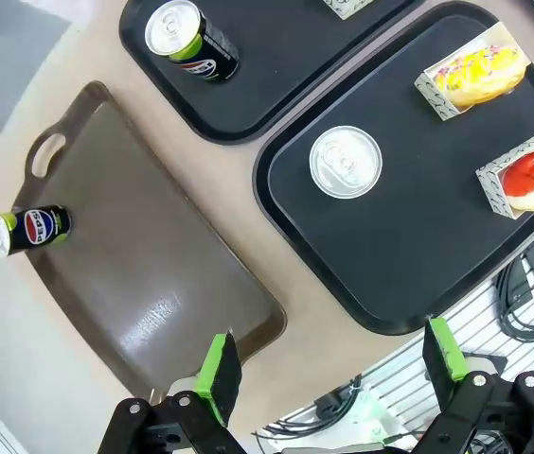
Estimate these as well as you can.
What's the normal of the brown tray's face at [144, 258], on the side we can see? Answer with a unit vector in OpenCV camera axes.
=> [-0.11, 0.18, -0.98]
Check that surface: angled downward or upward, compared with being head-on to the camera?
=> Down.
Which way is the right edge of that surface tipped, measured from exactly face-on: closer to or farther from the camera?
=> Closer.
